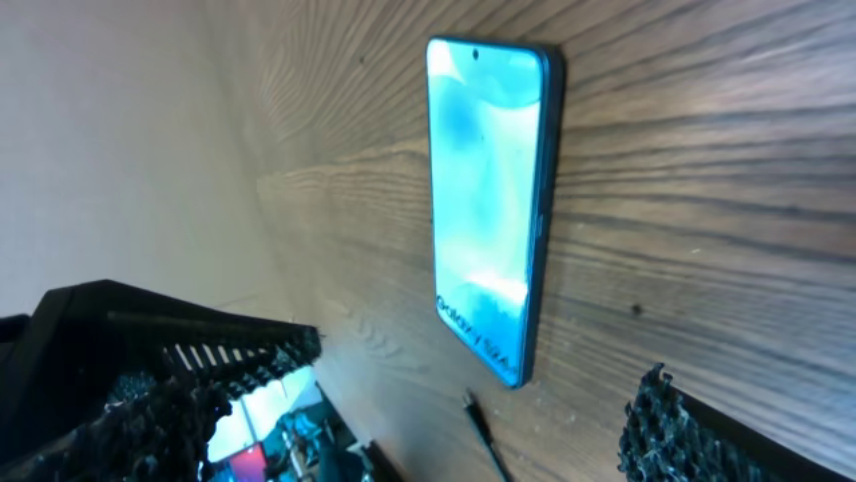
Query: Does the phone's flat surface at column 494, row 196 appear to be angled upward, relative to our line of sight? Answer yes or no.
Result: No.
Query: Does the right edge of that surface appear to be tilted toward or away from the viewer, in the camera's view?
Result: Toward.
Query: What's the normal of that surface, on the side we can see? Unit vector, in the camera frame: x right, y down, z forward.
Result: x=-0.85, y=0.28, z=-0.44
